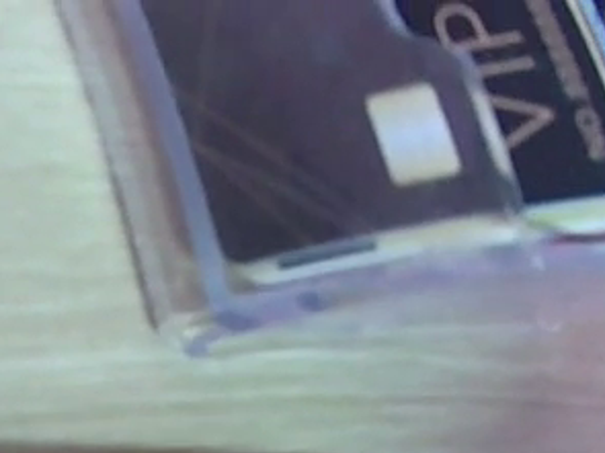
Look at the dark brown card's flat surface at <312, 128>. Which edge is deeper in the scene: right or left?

The left edge

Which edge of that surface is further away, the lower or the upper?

The upper edge

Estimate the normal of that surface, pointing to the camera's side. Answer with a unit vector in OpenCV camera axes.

(-0.33, -0.13, -0.93)

